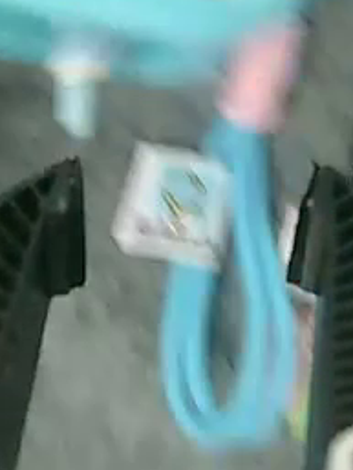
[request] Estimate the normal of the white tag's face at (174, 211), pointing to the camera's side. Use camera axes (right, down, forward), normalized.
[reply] (0.03, 0.32, -0.95)
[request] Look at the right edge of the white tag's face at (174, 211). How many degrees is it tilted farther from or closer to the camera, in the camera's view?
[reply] farther by 2 degrees
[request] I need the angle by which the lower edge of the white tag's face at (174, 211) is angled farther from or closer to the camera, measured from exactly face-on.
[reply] farther by 17 degrees
